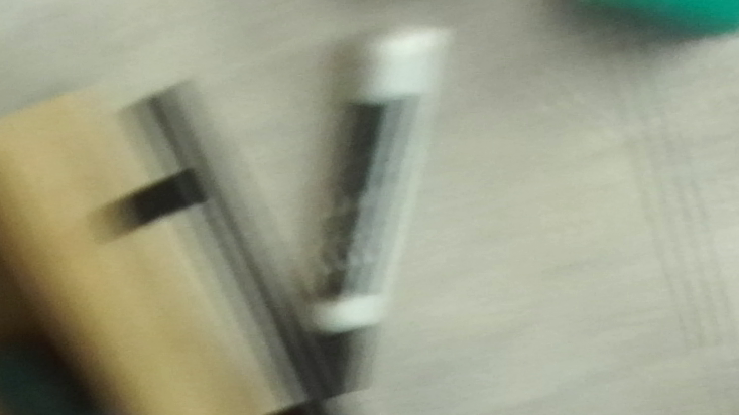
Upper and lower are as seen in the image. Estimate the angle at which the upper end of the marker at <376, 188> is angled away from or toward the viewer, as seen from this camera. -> toward the viewer by 6°
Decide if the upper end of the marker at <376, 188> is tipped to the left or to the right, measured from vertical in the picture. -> to the right
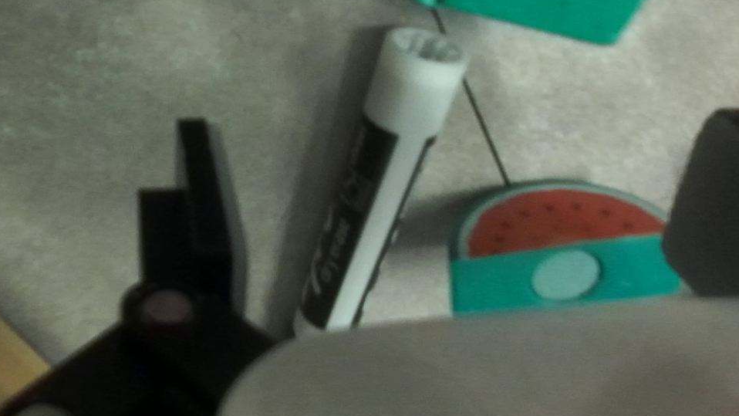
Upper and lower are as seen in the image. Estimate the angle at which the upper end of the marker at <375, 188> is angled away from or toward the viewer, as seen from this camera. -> toward the viewer by 35°
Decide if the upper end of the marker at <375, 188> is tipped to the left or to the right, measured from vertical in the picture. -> to the right
